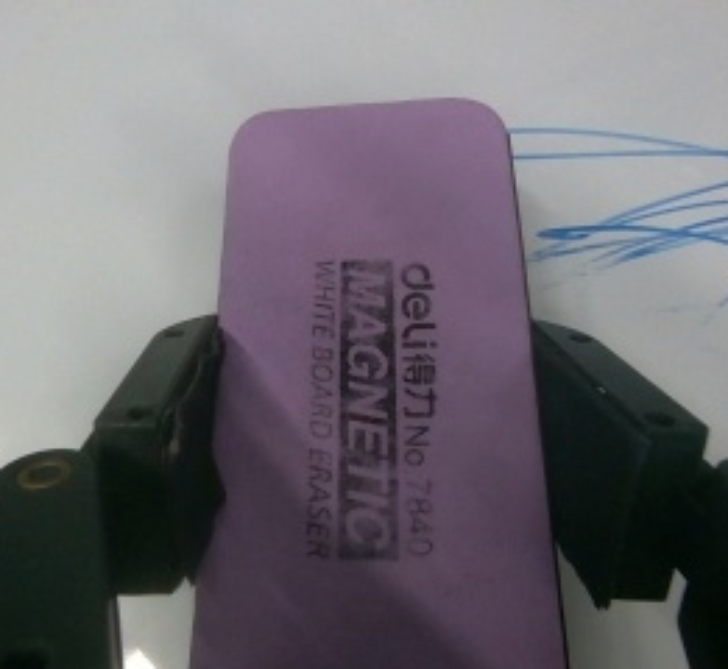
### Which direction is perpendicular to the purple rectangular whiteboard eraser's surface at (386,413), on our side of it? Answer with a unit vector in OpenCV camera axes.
(-0.02, -0.27, -0.96)

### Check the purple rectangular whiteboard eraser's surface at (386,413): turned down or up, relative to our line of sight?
Up.

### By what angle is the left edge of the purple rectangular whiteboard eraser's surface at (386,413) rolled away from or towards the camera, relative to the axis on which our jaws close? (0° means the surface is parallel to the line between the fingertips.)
7 deg away.

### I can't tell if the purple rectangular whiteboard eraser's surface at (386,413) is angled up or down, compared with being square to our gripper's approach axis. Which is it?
Up.

